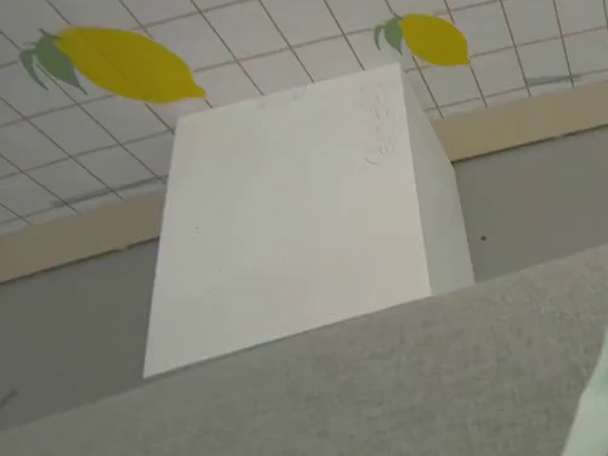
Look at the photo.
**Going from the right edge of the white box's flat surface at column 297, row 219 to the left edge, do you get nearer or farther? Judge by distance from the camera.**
farther

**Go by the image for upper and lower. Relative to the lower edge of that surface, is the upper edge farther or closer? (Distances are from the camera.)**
farther

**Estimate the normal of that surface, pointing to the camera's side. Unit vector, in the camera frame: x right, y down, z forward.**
[-0.48, -0.59, -0.65]

